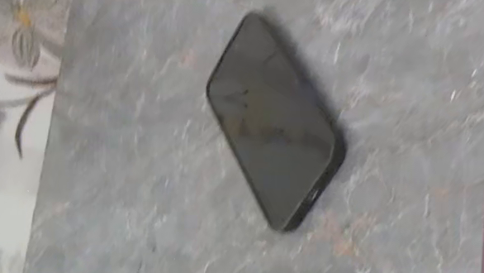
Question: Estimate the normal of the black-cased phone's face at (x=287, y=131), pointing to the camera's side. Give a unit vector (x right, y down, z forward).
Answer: (-0.84, -0.20, -0.51)

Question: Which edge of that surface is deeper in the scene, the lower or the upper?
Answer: The upper edge

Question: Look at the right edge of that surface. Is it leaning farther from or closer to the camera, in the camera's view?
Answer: Closer

